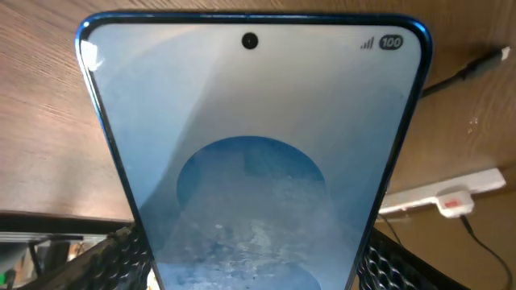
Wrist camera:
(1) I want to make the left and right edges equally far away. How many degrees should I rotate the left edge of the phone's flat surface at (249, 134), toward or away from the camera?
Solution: turn it toward the camera by 4°
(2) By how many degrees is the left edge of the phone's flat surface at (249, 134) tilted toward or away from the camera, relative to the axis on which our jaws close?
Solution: away by 2°
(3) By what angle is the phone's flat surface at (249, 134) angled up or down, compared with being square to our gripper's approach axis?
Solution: down by 5°
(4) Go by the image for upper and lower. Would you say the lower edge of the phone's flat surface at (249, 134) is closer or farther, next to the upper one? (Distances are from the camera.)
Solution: farther
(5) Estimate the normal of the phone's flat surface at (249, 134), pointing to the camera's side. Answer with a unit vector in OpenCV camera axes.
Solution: (-0.04, 0.51, -0.86)
